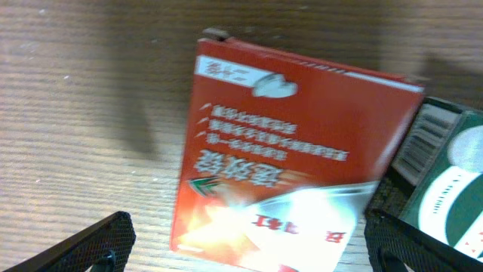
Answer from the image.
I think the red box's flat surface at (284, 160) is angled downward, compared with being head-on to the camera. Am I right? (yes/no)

Yes

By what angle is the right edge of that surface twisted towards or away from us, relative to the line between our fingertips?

4 degrees towards us

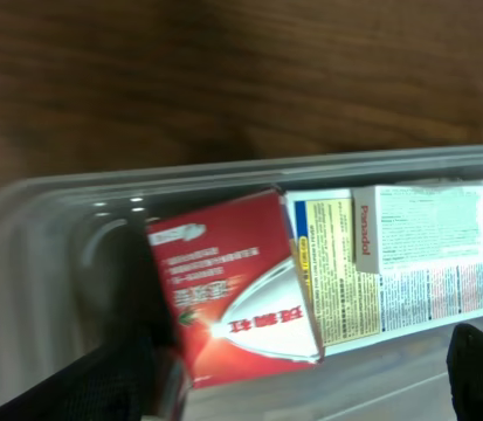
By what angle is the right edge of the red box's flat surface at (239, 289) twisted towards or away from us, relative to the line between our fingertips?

6 degrees away from us

